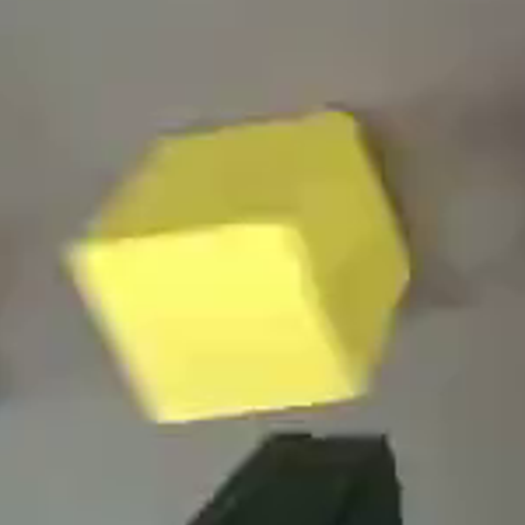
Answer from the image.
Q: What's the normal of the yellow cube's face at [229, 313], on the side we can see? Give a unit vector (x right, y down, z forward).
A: (-0.33, 0.54, -0.77)
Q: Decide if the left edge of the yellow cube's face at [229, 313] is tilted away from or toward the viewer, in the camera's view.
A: away from the viewer
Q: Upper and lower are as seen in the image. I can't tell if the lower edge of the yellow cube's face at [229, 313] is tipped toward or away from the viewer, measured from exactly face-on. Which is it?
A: away from the viewer
